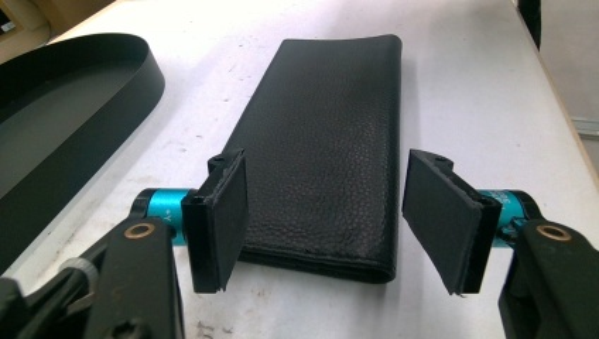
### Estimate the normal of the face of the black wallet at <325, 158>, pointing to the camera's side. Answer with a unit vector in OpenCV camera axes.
(-0.15, -0.65, -0.75)

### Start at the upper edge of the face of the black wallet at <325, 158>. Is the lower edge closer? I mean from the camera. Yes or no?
Yes.

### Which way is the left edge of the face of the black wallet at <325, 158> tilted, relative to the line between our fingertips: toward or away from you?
Away from me.

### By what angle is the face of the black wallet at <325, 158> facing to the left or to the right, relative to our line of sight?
7° to the left.

